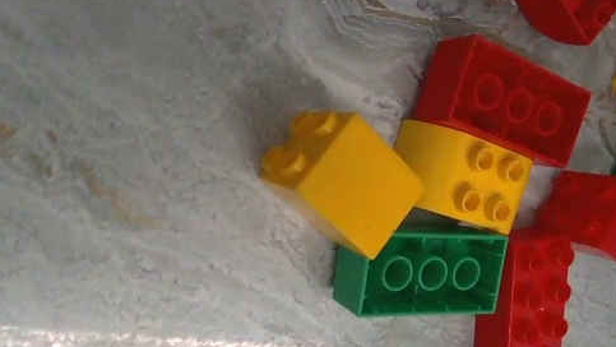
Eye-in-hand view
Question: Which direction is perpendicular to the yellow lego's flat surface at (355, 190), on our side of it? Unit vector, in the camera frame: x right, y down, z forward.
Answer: (0.43, 0.12, -0.89)

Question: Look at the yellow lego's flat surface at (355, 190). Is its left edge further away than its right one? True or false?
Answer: false

